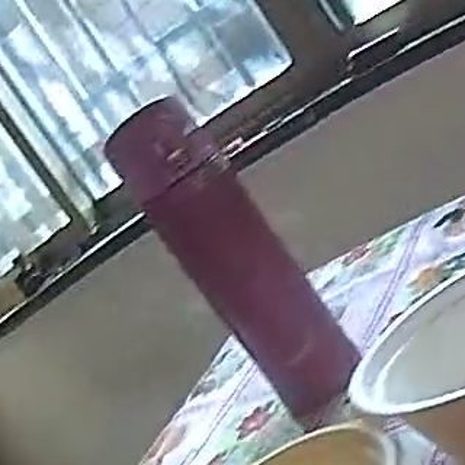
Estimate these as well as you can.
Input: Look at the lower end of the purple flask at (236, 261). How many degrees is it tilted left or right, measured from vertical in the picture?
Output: 36 deg right
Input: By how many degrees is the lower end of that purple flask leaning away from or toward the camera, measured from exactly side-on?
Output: 9 deg away from the camera
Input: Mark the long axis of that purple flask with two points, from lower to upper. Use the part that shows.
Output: (342, 408) and (132, 114)
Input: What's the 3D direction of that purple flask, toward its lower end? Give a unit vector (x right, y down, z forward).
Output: (0.58, 0.81, 0.13)
